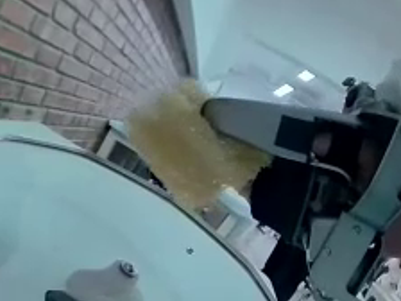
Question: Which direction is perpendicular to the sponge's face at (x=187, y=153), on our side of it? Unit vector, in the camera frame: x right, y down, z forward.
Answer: [0.10, 0.02, -1.00]

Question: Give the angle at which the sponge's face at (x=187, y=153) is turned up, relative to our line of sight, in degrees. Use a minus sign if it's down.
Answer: -2

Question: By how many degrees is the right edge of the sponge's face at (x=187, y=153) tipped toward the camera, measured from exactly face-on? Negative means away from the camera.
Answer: -3

